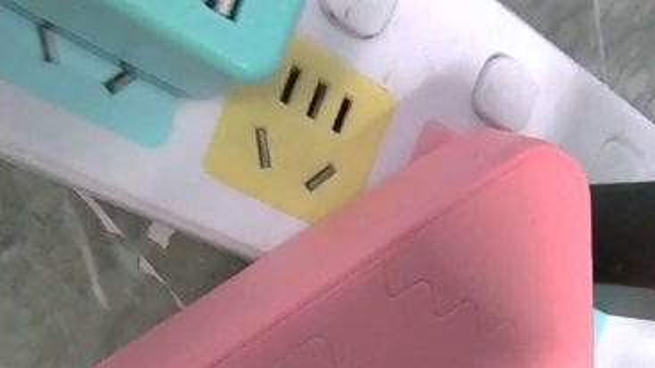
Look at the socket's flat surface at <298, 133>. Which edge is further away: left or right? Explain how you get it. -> Normal (right, down, forward): x=0.37, y=0.03, z=-0.93
Result: the right edge
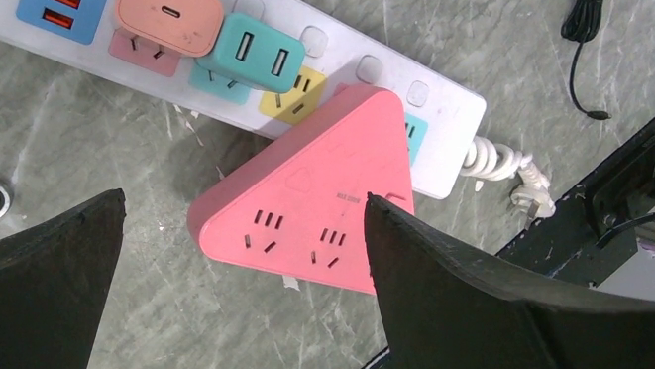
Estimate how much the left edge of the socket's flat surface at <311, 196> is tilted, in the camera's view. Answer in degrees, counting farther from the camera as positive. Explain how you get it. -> Normal (right, down, forward): x=0.47, y=0.30, z=-0.83
Result: -27
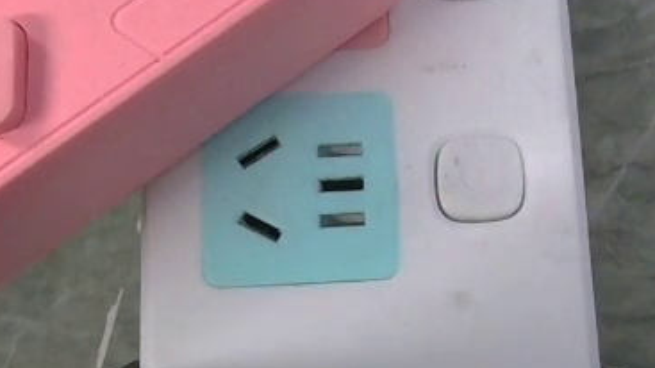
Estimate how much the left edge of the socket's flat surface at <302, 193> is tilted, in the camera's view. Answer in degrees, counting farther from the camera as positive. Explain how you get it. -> Normal (right, down, forward): x=-0.11, y=-0.27, z=-0.96
Result: 8
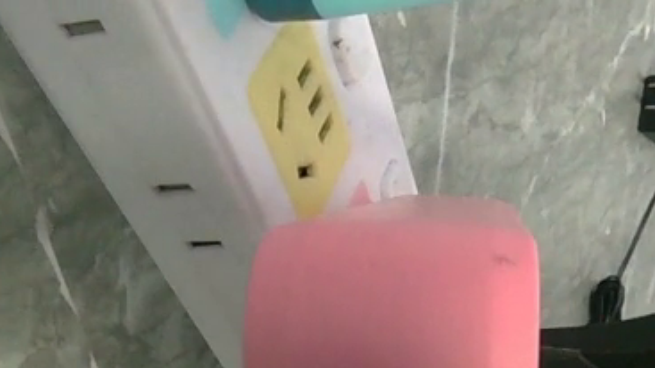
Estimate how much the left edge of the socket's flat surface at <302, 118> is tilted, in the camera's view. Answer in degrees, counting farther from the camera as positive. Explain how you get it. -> Normal (right, down, forward): x=0.76, y=0.04, z=-0.65
Result: -48
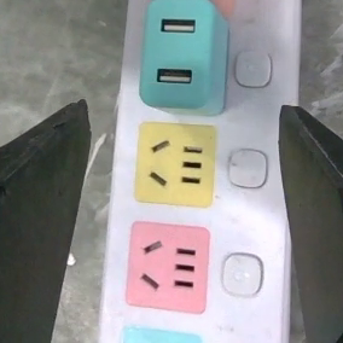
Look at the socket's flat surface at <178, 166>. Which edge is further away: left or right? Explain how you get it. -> Normal (right, down, forward): x=-0.24, y=0.04, z=-0.97
Result: the left edge
